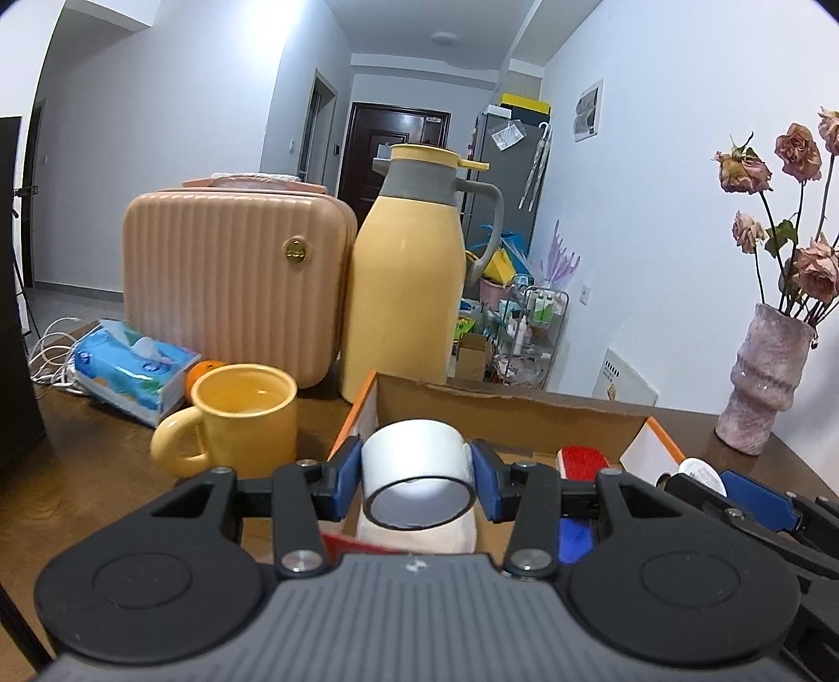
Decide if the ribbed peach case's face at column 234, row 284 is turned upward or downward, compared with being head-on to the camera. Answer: down
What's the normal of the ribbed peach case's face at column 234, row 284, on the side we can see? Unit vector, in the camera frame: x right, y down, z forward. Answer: [0.02, 0.34, -0.94]
